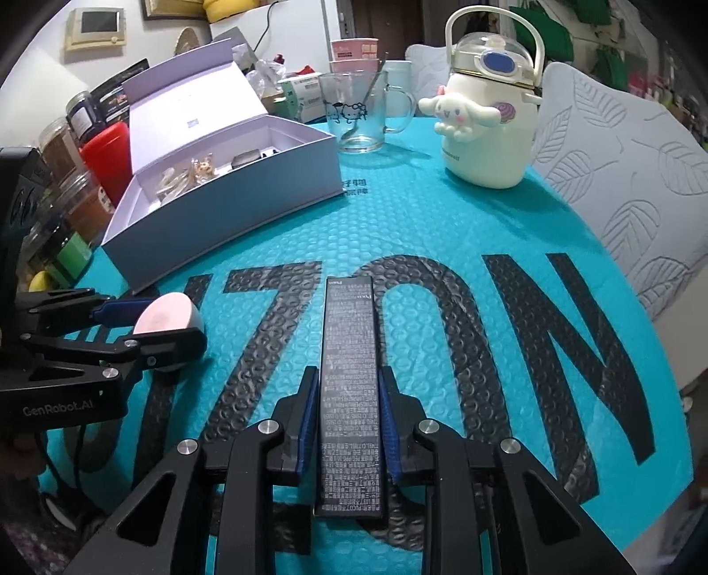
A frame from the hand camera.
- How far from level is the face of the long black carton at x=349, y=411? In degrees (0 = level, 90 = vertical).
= 2°
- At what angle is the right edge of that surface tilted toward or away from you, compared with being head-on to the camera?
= toward by 4°
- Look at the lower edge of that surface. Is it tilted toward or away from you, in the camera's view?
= toward
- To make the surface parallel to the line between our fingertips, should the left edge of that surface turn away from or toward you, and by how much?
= turn it toward me by 4°
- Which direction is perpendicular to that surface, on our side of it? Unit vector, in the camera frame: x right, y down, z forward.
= (-0.05, -0.67, -0.74)
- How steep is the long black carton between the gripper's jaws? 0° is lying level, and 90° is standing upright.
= 0°
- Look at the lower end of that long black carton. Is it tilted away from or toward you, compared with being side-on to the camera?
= toward
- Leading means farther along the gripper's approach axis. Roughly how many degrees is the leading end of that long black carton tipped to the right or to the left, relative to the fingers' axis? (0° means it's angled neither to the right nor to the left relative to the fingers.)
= 0°
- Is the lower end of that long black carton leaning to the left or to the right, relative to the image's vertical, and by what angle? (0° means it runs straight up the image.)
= 0°
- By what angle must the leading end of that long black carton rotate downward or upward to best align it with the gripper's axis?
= turn it down by 36°
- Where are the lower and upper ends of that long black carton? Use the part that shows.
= x=350, y=521 and x=350, y=276
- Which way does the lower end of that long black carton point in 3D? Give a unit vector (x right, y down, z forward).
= (0.01, 0.74, -0.67)
